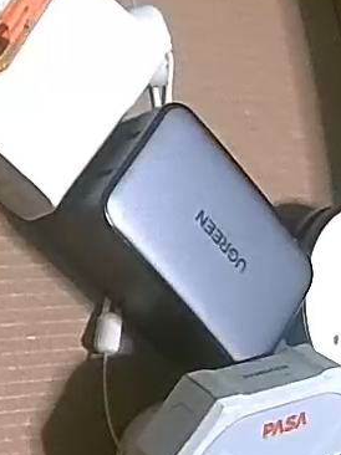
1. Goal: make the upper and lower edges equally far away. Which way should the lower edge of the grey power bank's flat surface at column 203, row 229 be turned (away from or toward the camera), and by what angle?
turn it away from the camera by 7°
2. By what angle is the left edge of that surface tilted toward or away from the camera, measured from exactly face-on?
toward by 35°
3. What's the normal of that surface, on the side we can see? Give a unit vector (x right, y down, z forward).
[0.53, -0.10, -0.84]
